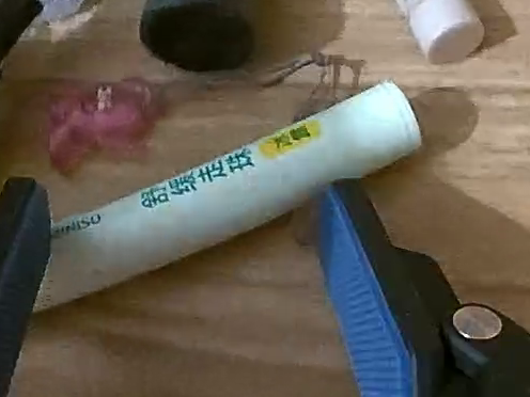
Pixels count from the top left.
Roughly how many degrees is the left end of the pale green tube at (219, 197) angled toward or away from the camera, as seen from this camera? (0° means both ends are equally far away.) 0 degrees
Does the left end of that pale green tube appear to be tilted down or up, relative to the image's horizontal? down
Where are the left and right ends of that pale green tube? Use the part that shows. (23, 280) and (410, 103)
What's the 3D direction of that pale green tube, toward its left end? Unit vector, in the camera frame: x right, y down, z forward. x=-0.90, y=0.43, z=-0.05
